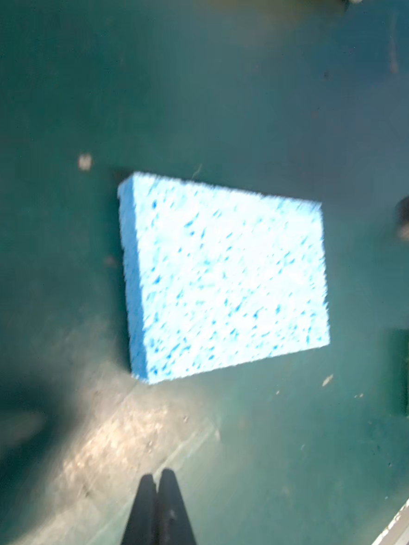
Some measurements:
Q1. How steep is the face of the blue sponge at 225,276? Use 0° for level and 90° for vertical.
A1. 2 deg.

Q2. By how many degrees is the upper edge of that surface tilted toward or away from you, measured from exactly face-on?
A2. 7 deg away.

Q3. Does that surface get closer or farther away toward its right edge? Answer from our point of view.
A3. Farther away.

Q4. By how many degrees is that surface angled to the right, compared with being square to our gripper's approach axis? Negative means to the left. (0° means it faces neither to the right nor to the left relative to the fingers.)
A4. 31

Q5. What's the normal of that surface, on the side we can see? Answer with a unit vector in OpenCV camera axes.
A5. [0.60, -0.11, -0.79]

